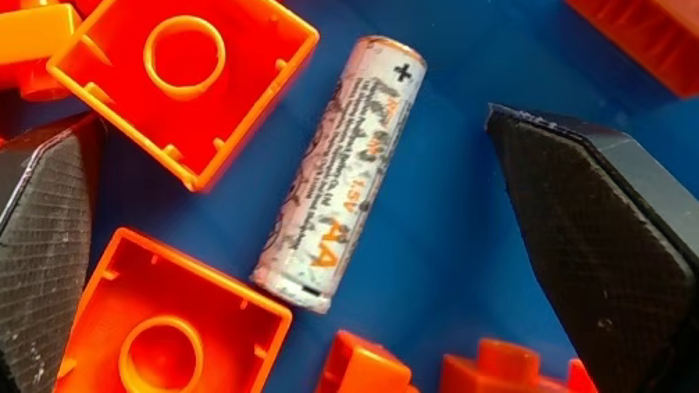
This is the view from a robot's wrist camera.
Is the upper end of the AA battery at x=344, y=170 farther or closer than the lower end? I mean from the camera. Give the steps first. Ends: upper x=399, y=42; lower x=286, y=302
Axis, lower to upper (right, down, forward): (0.40, -0.90, 0.16)
Result: farther
